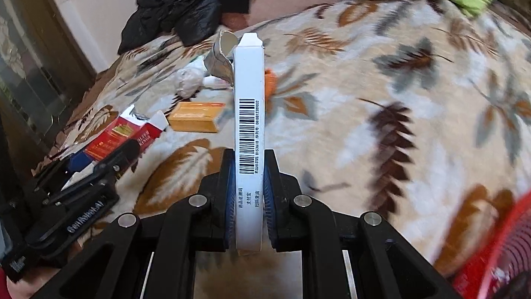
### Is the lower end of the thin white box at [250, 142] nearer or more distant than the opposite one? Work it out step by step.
Ends: lower [248, 251]; upper [250, 32]
Axis, upper to lower (right, down, forward): x=-0.02, y=0.98, z=0.20
Result: More distant.

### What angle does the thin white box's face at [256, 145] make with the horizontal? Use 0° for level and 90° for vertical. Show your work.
Normal (right, down, forward): x=0.06, y=0.20, z=-0.98
Up: x=-0.29, y=-0.62, z=-0.73
Result: 55°.

